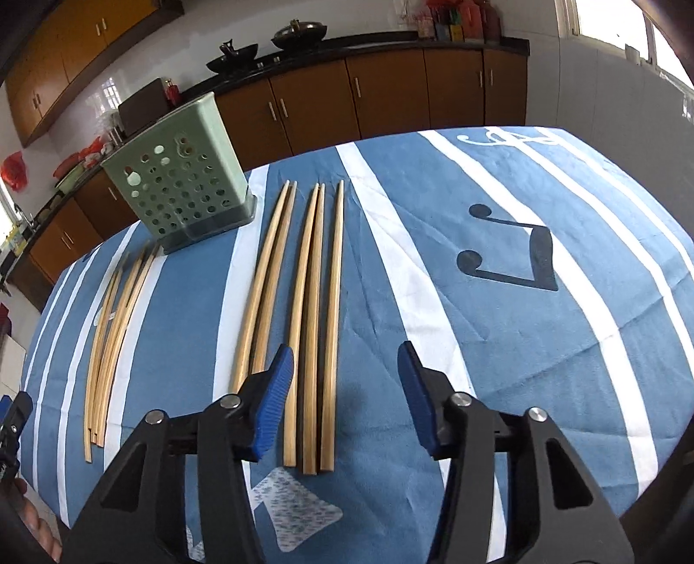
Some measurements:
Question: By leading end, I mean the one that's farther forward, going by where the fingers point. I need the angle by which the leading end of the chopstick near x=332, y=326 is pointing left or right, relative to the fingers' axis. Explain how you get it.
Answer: Ends: upper x=341, y=180; lower x=326, y=470
Axis, lower to upper (right, down, forward): (0.02, -0.78, 0.63)
Fingers: (0.00, -0.26, 0.97)
Result: Right by 1 deg.

